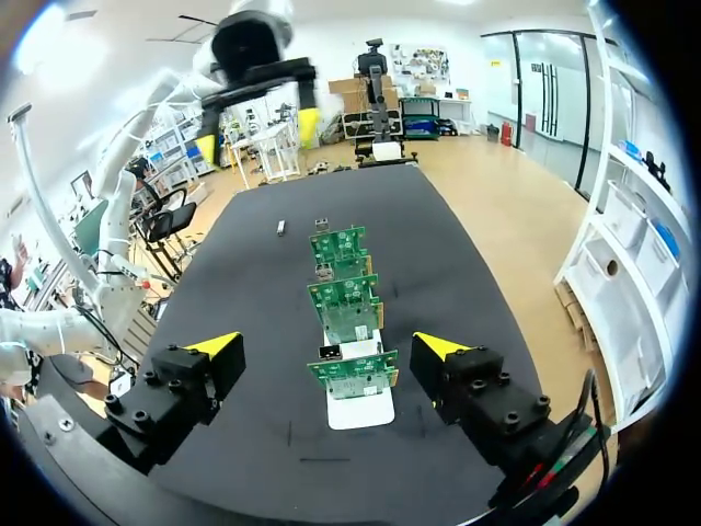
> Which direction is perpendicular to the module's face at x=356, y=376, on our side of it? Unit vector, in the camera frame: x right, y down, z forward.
x=0.12, y=0.68, z=-0.72
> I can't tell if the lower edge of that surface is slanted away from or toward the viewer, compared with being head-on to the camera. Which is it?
away
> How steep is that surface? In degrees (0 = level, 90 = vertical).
90°
